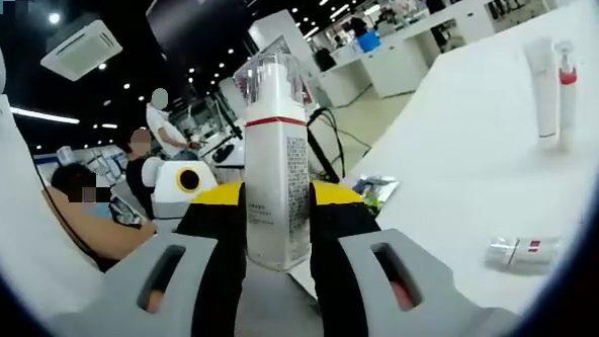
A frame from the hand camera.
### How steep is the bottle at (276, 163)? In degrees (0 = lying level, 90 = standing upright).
55°

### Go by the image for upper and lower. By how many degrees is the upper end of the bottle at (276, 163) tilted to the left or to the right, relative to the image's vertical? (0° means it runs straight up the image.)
1° left

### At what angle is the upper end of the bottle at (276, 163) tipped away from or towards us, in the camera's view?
1° towards

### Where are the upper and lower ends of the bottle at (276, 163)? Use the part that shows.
(274, 54) and (279, 270)

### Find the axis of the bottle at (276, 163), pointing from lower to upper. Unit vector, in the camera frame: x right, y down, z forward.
(-0.04, -1.00, -0.04)

